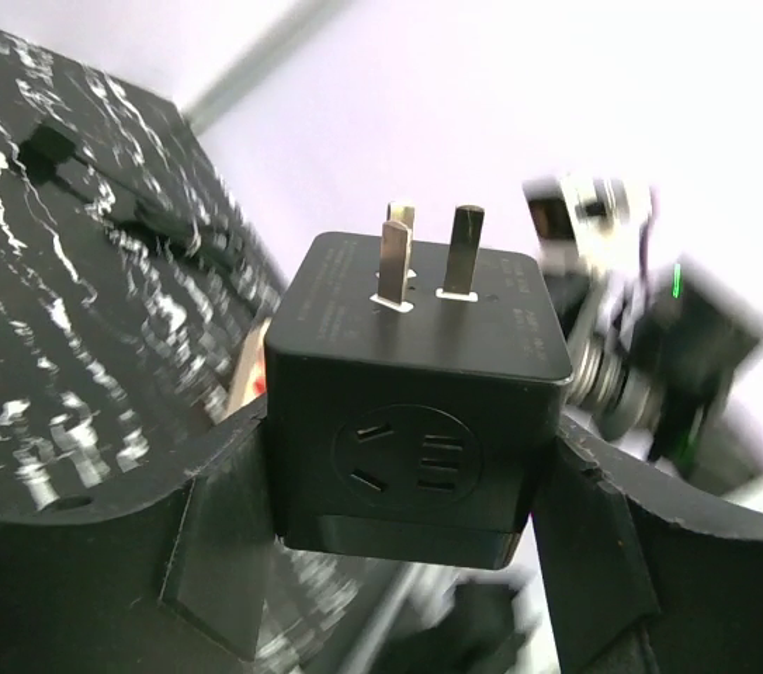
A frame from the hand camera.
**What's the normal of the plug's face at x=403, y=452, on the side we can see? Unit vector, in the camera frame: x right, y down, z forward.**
(-0.10, 0.49, -0.87)

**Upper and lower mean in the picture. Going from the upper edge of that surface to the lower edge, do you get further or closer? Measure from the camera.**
further

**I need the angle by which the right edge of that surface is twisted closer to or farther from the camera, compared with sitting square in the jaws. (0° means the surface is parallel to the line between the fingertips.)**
closer to the camera by 3 degrees

